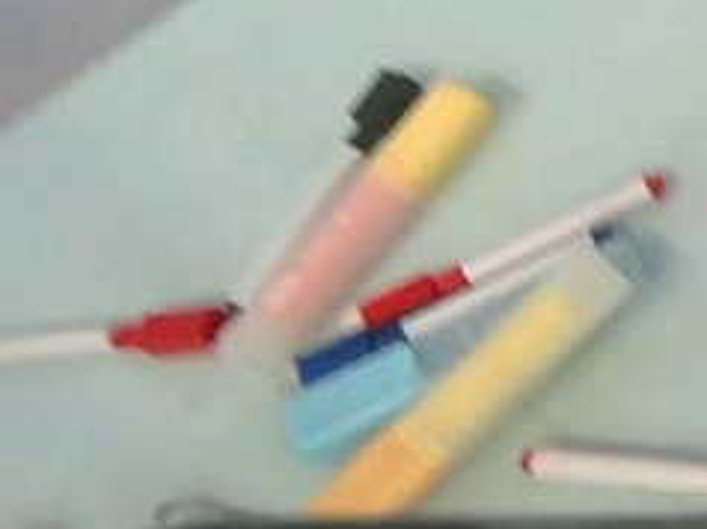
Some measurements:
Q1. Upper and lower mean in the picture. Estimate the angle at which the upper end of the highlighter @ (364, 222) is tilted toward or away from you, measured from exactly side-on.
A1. away from me by 4°

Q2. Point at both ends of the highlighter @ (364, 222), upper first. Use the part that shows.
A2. (474, 92) and (242, 365)

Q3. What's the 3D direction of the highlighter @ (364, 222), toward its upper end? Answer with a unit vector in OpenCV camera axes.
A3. [0.56, -0.83, 0.05]

